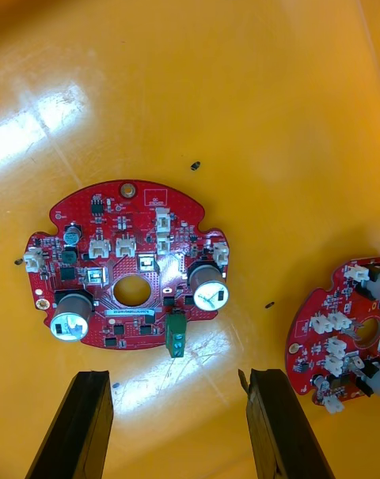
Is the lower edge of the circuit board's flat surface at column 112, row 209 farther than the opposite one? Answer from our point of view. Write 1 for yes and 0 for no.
1
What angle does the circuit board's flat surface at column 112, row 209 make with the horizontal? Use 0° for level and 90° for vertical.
8°
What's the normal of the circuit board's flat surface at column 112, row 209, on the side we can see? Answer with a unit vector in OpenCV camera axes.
[0.14, 0.41, -0.90]
